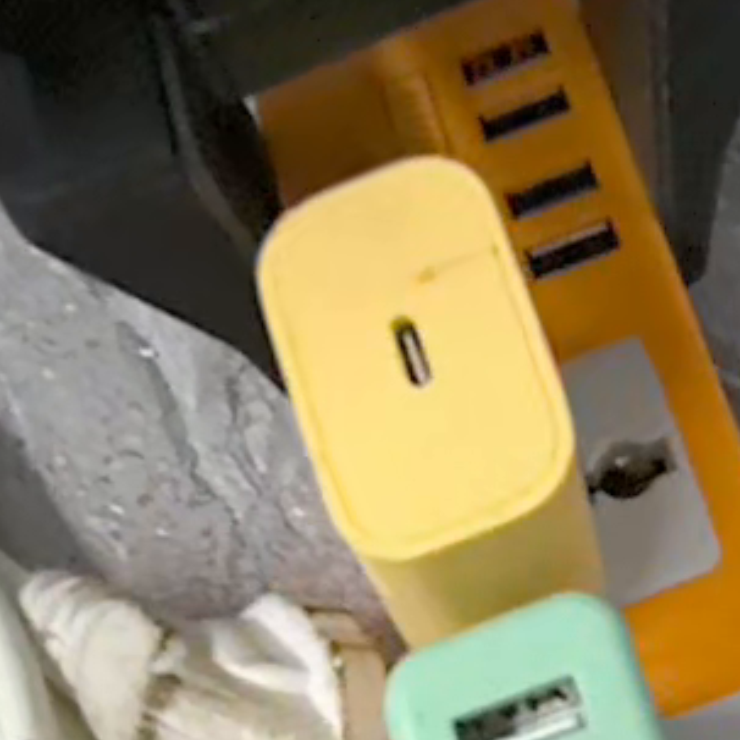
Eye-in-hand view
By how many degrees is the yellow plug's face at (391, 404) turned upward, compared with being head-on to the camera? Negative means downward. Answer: 22
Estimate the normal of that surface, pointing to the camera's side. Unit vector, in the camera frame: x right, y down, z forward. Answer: [-0.23, -0.37, -0.90]
